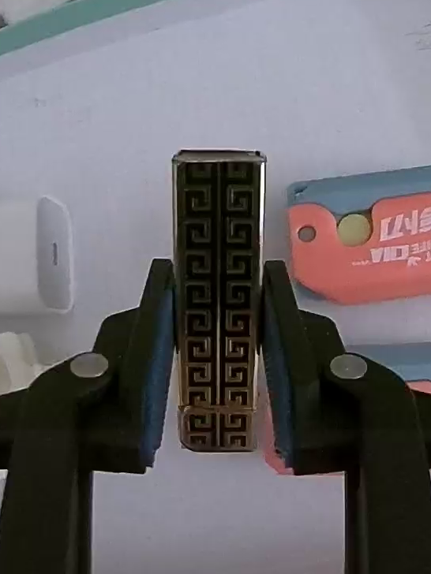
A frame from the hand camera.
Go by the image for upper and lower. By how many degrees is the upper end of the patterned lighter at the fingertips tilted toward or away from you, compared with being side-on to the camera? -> Toward by 22 degrees.
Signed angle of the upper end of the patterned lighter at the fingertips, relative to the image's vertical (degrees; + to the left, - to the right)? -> -2
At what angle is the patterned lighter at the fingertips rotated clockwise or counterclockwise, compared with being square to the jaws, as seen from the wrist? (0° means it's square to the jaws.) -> CW by 1 degree.
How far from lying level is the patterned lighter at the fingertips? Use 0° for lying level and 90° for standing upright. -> 22 degrees.
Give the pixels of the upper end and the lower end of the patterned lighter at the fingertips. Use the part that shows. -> 220,149 and 210,453
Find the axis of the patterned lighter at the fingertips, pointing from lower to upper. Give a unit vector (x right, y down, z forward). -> (0.03, -0.95, -0.30)
